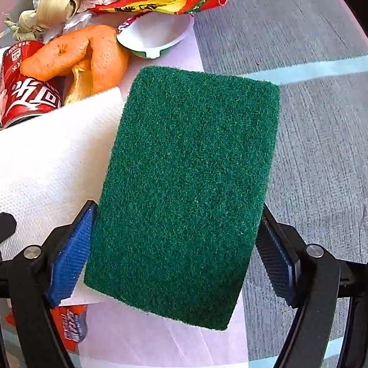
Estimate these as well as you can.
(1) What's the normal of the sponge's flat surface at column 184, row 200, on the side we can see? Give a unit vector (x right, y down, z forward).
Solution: x=-0.15, y=-0.11, z=-0.98
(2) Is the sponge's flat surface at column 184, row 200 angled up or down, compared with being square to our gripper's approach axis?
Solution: up
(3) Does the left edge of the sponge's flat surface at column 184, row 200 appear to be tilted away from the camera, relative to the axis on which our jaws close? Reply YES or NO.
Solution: YES
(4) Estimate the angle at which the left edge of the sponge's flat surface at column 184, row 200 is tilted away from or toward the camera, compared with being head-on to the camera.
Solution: away by 9 degrees
